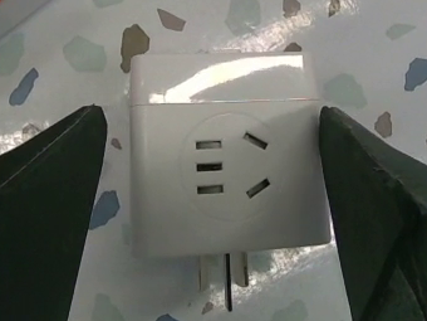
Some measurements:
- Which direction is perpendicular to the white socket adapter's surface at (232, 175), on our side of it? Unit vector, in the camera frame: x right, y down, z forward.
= x=0.07, y=0.08, z=-0.99
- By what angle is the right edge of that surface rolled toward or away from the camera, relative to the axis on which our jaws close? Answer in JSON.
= {"direction": "away", "degrees": 6}
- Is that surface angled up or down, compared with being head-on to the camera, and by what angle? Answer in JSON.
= {"direction": "down", "degrees": 6}
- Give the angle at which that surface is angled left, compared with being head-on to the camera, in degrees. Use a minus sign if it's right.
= -6
